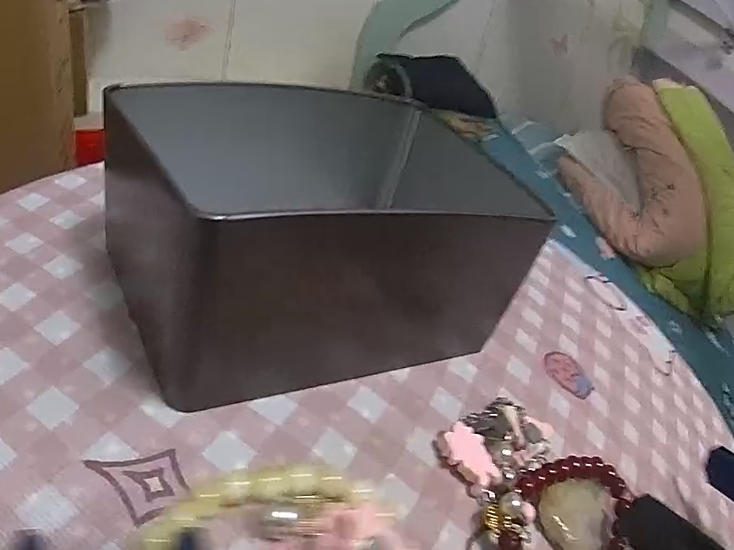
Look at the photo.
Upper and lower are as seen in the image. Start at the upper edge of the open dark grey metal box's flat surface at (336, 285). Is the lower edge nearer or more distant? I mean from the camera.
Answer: more distant
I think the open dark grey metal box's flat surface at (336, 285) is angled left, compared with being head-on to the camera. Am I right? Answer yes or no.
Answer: no
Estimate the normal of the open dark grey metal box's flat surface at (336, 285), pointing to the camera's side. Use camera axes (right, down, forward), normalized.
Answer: x=0.51, y=0.63, z=-0.58
